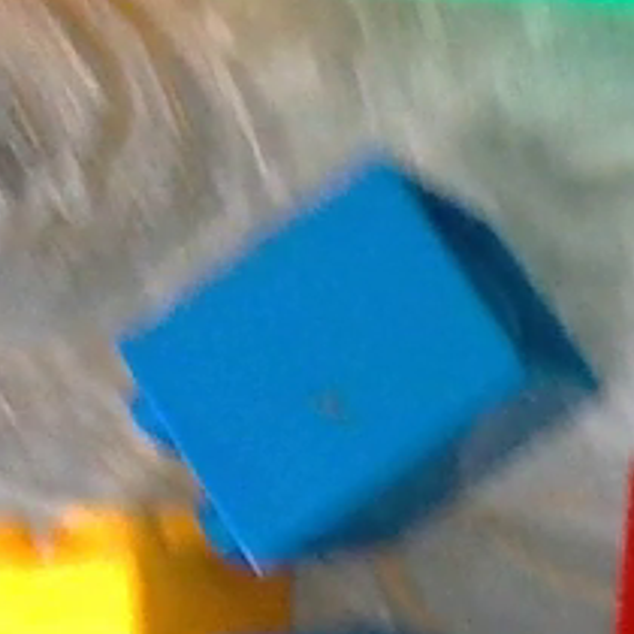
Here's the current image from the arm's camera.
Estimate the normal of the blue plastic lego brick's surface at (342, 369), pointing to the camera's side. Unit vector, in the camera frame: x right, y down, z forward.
[-0.48, -0.14, -0.87]
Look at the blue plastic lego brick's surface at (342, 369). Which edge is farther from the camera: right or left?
Left.
